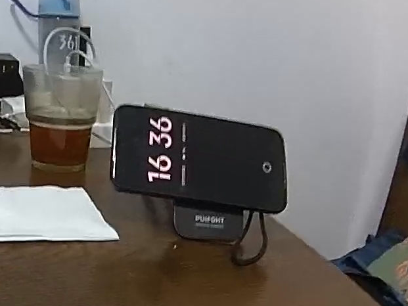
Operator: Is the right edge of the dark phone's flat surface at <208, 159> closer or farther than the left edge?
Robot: farther
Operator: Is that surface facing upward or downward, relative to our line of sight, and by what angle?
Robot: 16 deg upward
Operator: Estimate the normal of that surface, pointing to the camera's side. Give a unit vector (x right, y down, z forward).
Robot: (0.29, -0.28, -0.91)
